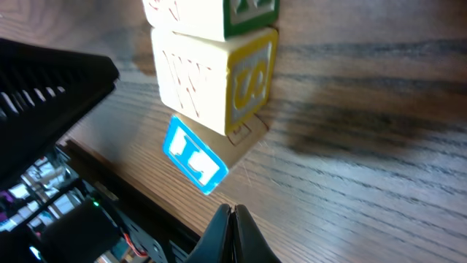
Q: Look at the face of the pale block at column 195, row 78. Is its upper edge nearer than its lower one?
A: yes
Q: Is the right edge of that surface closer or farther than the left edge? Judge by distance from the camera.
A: closer
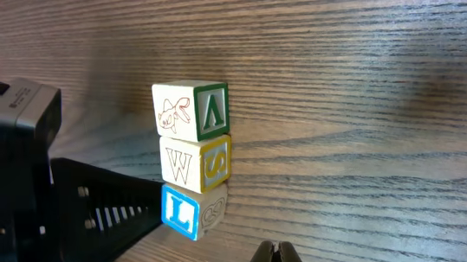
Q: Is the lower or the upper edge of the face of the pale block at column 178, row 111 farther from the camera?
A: the lower edge
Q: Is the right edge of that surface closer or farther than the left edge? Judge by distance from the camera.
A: closer
